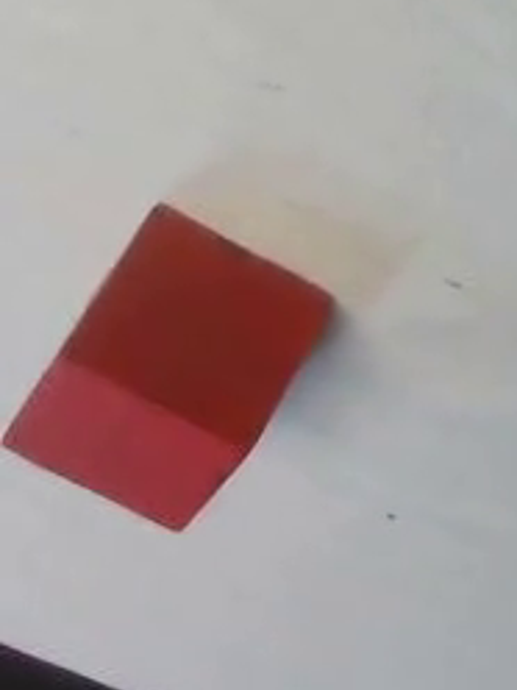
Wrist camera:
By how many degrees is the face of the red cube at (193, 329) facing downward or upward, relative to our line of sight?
Up by 29 deg
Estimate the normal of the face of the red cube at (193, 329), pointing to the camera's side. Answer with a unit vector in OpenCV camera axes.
x=0.35, y=-0.45, z=-0.83
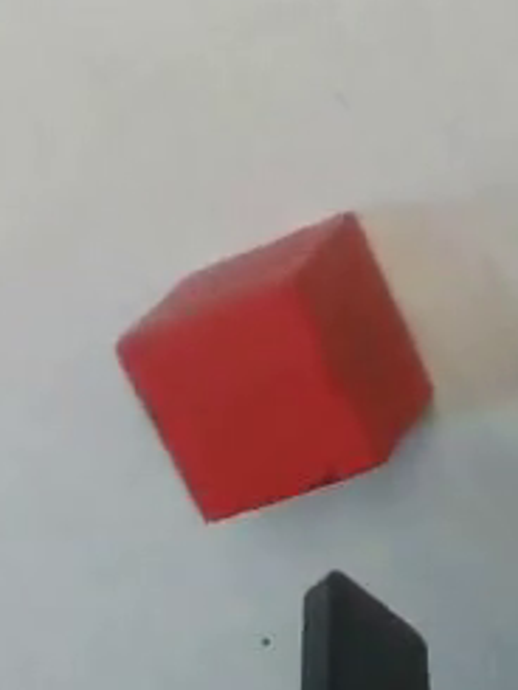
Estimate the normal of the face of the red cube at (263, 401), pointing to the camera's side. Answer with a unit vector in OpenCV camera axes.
x=-0.32, y=0.37, z=-0.87
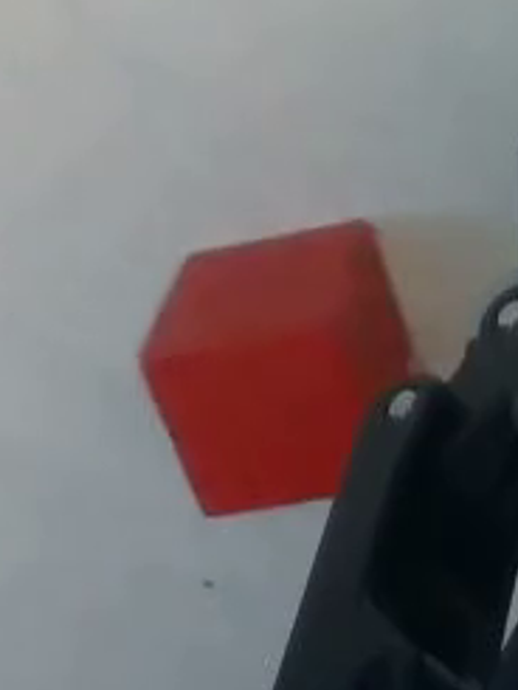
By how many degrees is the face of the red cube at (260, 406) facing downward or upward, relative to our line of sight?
Down by 35 deg
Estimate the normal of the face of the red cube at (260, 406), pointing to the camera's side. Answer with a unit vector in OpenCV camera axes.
x=-0.19, y=0.53, z=-0.82
